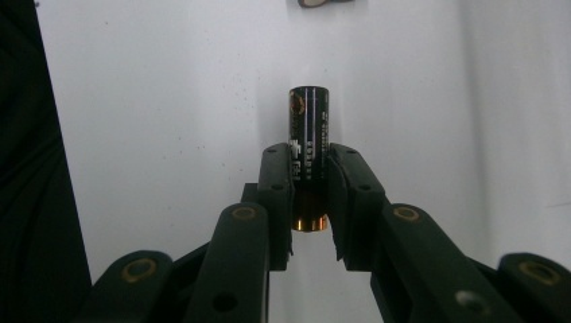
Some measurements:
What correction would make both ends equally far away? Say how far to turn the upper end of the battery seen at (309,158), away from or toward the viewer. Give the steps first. Ends: upper (308,86); lower (310,230)
Axis, lower to upper (right, down, forward): [-0.02, -1.00, -0.09]
Result: turn it 5° away from the viewer
